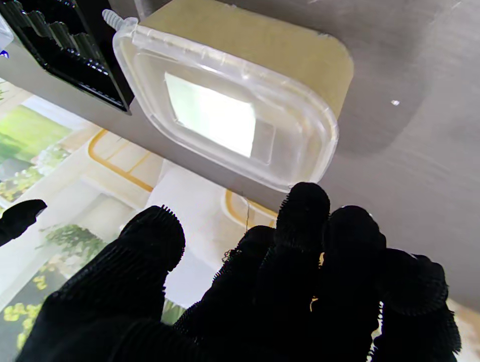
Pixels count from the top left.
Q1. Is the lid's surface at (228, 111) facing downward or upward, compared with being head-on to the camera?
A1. downward

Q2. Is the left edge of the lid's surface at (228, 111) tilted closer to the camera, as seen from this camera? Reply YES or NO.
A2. NO

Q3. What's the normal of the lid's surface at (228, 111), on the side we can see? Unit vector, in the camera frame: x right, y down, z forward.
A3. (-0.51, 0.76, -0.41)

